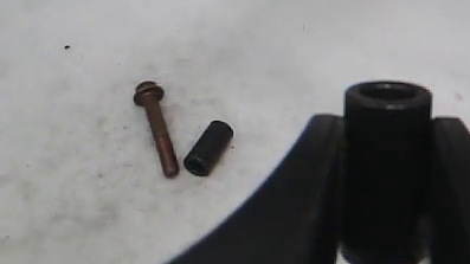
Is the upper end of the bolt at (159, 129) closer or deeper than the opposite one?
deeper
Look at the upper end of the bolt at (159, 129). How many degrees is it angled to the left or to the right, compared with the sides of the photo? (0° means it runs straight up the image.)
17 degrees left
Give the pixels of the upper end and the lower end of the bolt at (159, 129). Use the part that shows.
(144, 82) and (173, 177)
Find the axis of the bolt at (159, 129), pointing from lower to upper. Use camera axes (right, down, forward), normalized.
[-0.33, -0.76, 0.56]
